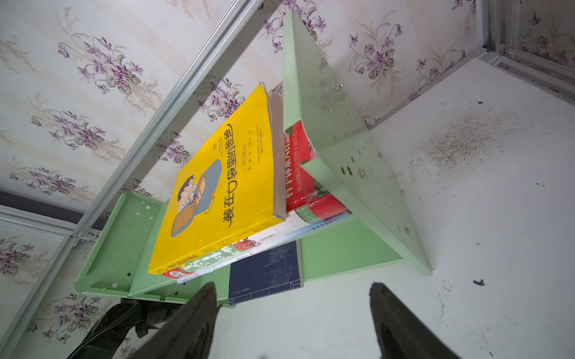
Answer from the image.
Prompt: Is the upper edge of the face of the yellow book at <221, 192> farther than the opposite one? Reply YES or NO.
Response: YES

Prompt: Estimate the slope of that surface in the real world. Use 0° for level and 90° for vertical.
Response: 4 degrees

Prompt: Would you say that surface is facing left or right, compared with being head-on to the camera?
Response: left

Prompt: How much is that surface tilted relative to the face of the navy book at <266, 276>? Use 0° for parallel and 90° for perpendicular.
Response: 2 degrees

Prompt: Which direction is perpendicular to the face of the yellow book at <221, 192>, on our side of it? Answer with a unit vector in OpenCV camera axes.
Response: x=-0.65, y=-0.38, z=-0.66

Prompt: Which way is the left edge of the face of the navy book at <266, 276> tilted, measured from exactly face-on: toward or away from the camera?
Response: away

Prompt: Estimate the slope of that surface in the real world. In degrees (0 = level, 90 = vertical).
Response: 3 degrees

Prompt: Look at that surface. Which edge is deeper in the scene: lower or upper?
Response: upper

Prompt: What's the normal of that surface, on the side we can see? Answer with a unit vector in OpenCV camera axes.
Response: x=-0.64, y=-0.41, z=-0.65

